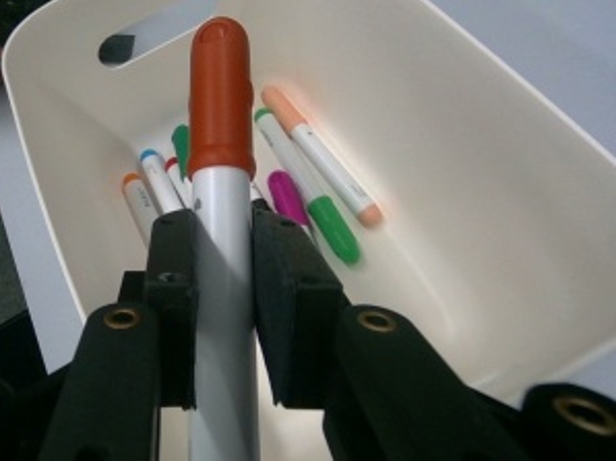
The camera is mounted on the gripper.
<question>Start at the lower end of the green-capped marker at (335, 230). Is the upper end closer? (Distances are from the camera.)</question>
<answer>nope</answer>
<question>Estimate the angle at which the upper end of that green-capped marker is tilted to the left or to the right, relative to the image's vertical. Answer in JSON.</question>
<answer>{"direction": "left", "degrees": 33}</answer>
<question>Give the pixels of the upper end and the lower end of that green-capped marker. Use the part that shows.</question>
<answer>(315, 199) and (355, 261)</answer>
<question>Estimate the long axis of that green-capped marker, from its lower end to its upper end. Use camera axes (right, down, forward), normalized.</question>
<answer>[-0.50, -0.84, 0.22]</answer>
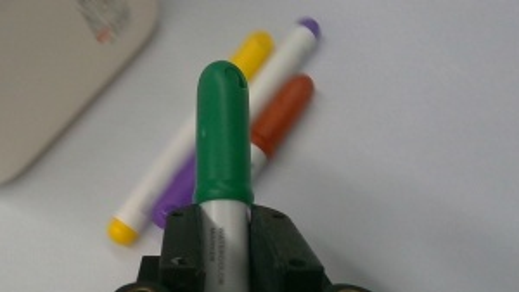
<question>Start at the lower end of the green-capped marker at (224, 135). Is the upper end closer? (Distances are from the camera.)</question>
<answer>nope</answer>
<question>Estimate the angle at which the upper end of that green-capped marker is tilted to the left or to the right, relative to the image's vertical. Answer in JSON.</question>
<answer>{"direction": "none", "degrees": 0}</answer>
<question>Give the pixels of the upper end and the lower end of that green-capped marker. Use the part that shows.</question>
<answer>(224, 61) and (224, 204)</answer>
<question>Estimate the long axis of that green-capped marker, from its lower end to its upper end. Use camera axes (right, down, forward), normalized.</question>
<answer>[-0.03, -0.92, 0.40]</answer>
